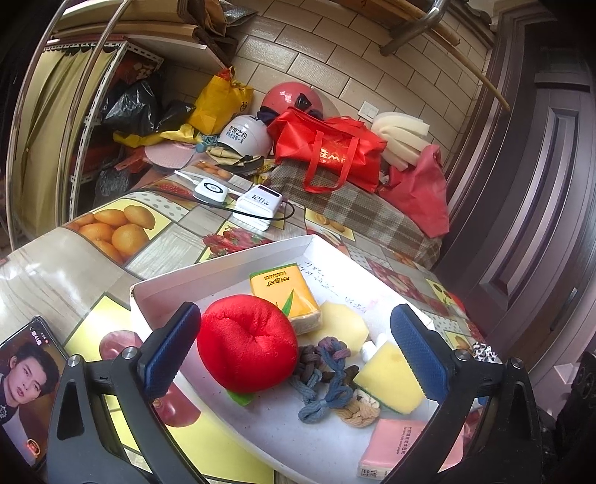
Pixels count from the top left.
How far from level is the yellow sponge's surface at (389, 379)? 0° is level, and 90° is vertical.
45°
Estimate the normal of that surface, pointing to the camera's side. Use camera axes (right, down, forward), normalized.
(-0.13, -0.58, -0.81)
